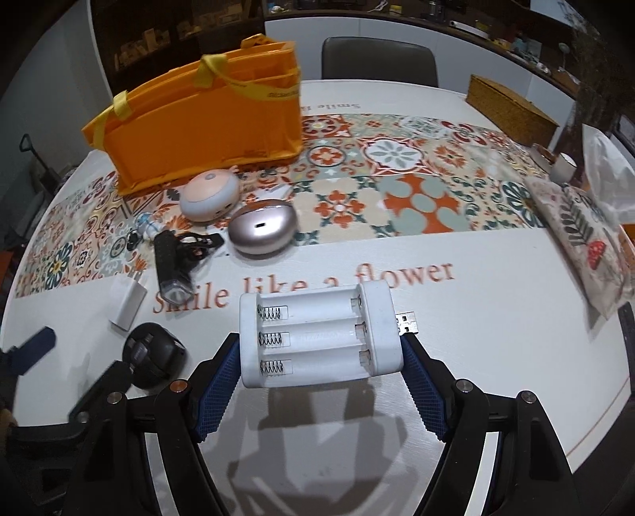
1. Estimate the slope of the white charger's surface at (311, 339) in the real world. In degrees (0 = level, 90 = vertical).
2°
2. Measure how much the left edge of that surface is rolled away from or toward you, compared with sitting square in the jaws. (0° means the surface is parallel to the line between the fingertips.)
1° away from me
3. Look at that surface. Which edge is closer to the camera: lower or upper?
the lower edge
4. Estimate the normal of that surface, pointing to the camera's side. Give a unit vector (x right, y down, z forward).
x=-0.02, y=-0.54, z=-0.84
